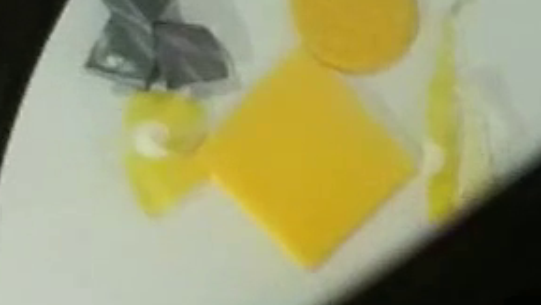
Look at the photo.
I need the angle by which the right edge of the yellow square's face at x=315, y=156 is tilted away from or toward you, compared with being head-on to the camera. 14° toward
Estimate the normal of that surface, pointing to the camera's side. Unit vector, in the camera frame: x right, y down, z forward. (-0.27, 0.11, -0.96)
